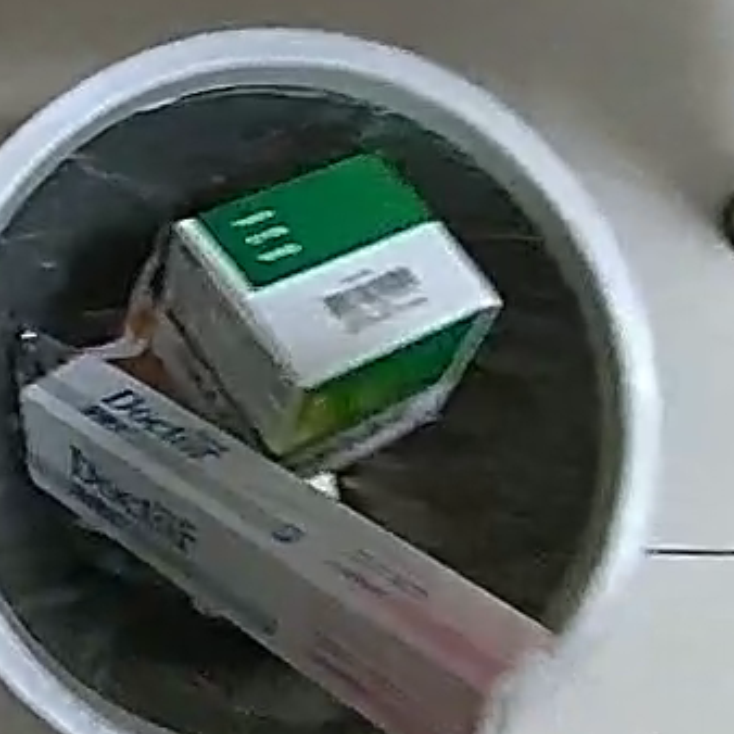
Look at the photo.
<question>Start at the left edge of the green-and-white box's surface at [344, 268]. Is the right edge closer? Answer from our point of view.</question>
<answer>No.</answer>
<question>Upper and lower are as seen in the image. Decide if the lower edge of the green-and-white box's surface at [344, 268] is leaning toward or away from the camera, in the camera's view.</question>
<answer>Toward the camera.</answer>
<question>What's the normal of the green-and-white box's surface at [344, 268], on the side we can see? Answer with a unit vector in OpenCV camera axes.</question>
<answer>[0.26, -0.53, -0.81]</answer>
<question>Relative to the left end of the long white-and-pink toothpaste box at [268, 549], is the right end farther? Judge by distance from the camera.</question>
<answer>No.</answer>
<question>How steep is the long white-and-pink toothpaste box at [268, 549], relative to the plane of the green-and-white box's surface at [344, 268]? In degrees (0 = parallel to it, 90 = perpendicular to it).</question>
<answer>21 degrees.</answer>
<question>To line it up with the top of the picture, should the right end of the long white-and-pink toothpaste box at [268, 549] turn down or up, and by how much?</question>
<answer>Turn it up by 35 degrees.</answer>
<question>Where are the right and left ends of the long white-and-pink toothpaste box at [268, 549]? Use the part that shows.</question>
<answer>[506, 721] and [28, 379]</answer>
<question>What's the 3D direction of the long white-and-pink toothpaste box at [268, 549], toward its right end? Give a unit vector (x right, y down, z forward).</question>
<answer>[0.76, 0.43, -0.49]</answer>
